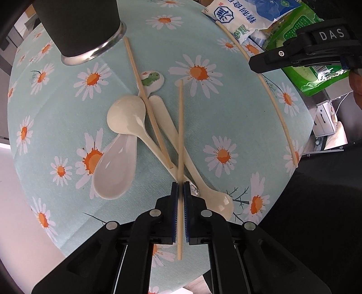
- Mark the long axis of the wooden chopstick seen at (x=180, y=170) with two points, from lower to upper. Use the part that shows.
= (x=179, y=259) and (x=181, y=79)
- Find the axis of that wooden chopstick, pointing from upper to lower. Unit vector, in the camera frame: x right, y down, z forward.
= x=-0.01, y=0.99, z=-0.16
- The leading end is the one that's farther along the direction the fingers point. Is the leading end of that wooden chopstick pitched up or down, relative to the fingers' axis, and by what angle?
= up by 67°
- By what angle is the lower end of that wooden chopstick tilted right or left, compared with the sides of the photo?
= left by 1°
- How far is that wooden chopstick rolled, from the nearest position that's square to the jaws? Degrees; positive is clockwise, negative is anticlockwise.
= 0
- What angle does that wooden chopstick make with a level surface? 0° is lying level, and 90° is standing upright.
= 1°
